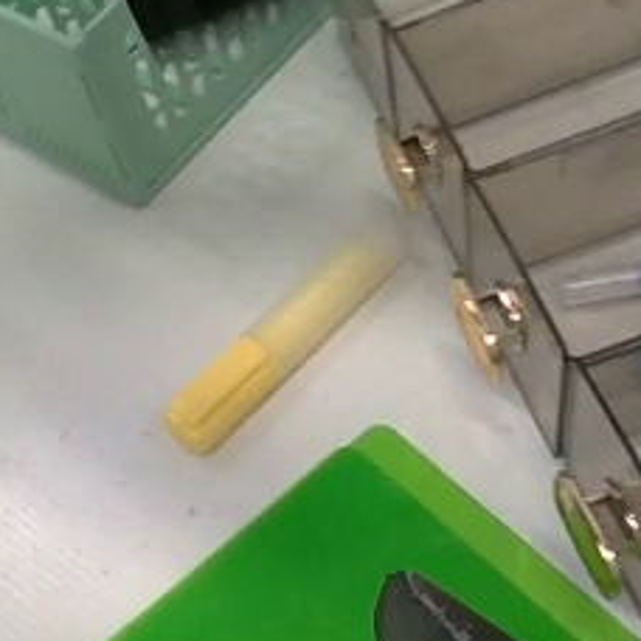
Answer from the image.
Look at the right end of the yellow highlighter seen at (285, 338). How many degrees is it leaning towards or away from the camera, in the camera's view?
away by 24°
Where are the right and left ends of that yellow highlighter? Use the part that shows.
(396, 233) and (177, 439)
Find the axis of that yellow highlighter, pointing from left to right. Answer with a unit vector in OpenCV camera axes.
(0.66, -0.62, 0.44)
